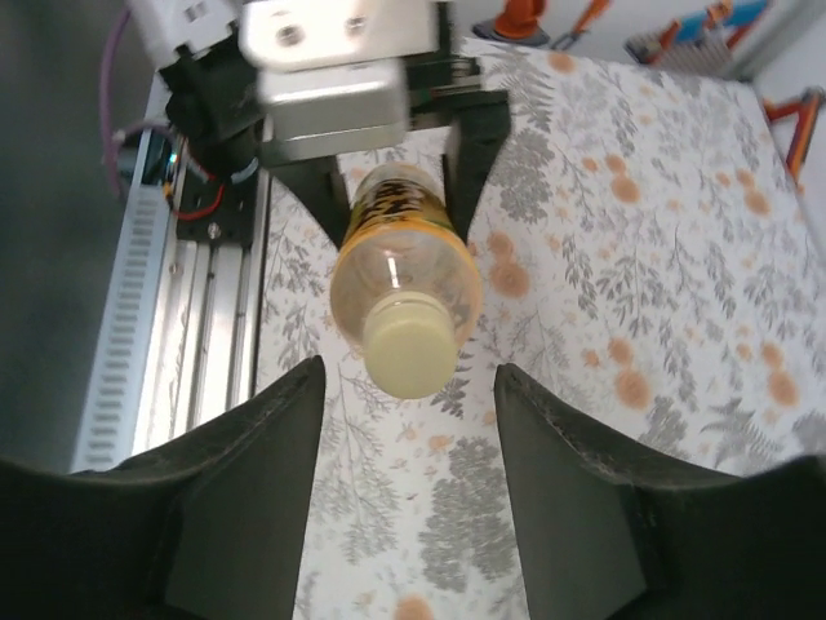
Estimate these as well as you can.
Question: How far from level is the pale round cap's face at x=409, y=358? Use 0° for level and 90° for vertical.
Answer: 45°

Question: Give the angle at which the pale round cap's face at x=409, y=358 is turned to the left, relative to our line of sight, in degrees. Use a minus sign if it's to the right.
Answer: -2

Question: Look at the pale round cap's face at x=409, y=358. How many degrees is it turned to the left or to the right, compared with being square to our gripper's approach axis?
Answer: to the right by 3°

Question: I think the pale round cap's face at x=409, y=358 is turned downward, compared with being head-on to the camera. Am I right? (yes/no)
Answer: yes

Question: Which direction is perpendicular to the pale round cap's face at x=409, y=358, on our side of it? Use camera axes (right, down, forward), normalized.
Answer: (0.04, 0.35, -0.93)

